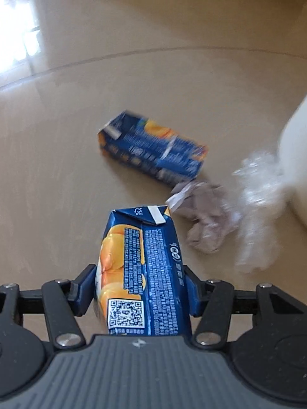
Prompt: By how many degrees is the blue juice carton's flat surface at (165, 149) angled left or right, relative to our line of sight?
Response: right by 4°

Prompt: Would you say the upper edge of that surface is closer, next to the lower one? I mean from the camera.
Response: no

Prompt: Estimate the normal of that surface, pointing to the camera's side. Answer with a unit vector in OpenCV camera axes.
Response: [0.02, -0.35, -0.94]

